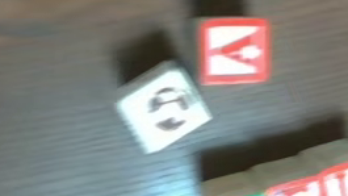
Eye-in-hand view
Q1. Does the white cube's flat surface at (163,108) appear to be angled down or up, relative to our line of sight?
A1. down

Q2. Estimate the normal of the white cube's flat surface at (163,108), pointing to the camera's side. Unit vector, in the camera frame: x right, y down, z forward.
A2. x=0.11, y=0.23, z=-0.97

